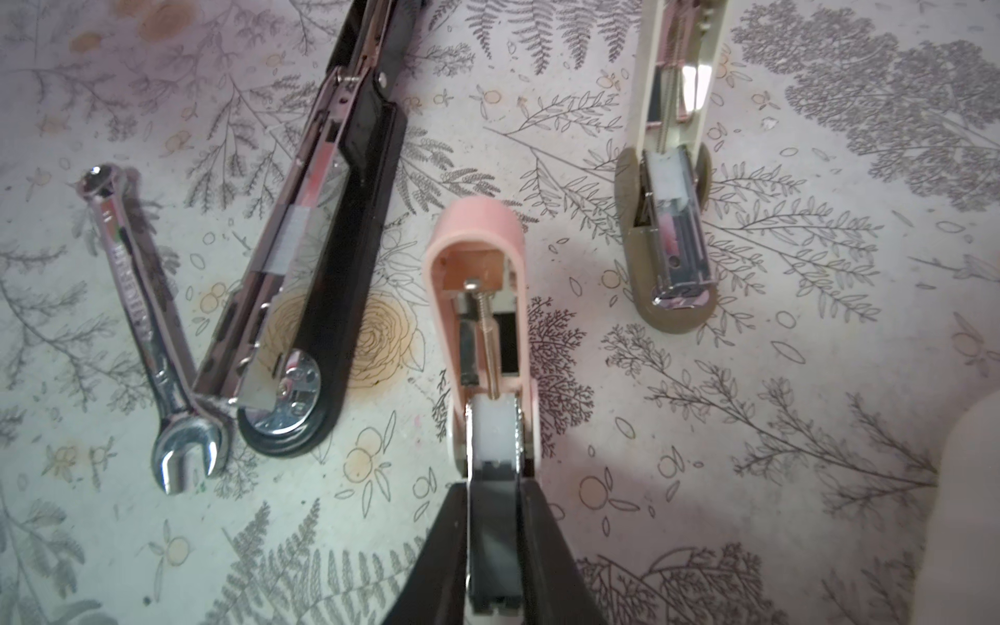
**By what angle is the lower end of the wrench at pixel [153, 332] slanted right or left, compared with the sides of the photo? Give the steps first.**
Ends: lower [205, 480]; upper [94, 164]
Result: 19° right

